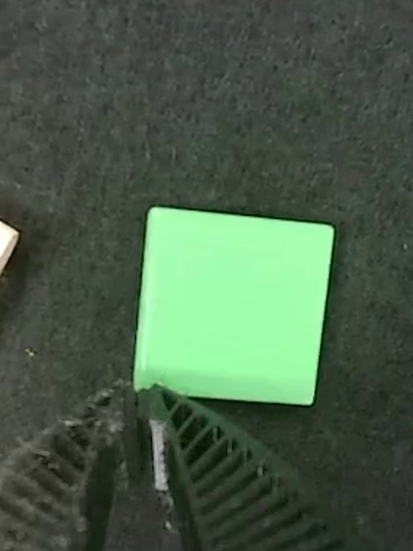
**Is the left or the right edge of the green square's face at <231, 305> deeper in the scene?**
right

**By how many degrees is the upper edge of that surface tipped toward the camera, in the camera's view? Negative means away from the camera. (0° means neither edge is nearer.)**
6

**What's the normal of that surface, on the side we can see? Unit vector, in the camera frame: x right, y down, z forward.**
(0.13, 0.06, -0.99)

